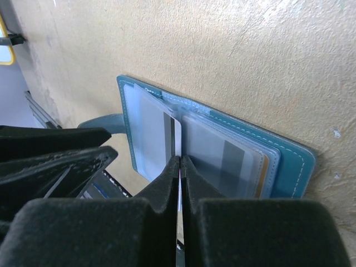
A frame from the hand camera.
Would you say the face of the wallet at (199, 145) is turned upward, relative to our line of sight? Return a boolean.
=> False
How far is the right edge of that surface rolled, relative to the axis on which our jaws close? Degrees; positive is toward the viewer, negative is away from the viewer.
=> 46
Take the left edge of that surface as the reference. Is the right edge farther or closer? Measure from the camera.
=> Closer.
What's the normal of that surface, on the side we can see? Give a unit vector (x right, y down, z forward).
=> (-0.73, 0.35, -0.58)
